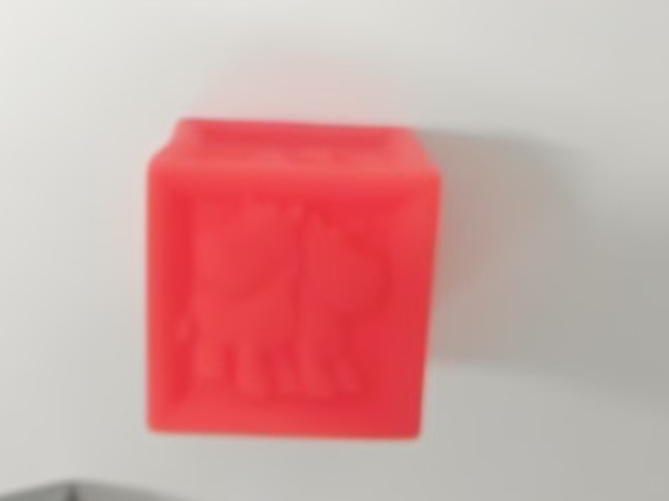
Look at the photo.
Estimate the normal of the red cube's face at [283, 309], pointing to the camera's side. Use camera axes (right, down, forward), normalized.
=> x=0.10, y=0.26, z=-0.96
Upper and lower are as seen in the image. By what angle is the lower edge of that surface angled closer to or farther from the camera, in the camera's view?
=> Farther from the camera by 18 deg
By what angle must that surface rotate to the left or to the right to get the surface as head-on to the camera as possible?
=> Turn it to the left by 3 deg
